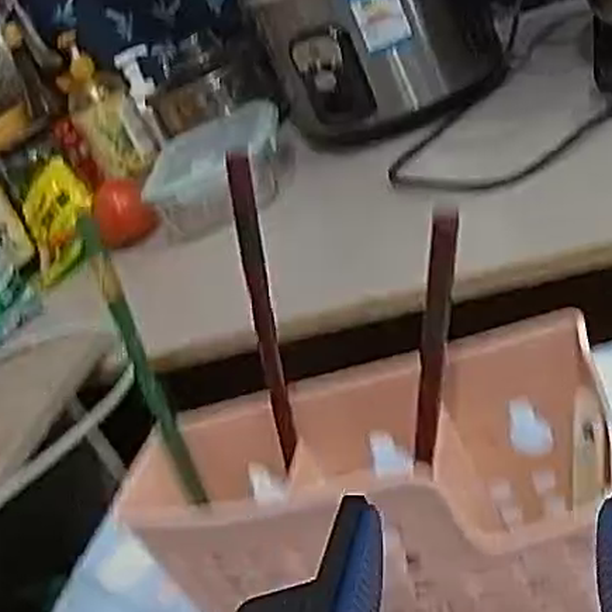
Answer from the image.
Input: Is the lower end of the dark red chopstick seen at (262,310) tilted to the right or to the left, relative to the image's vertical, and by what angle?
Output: 11° to the right
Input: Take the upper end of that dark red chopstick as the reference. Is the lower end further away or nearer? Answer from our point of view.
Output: further away
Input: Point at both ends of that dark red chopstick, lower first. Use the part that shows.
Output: (294,469) and (235,150)
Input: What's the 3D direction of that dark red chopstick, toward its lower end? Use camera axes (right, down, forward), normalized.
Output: x=0.15, y=0.91, z=0.39
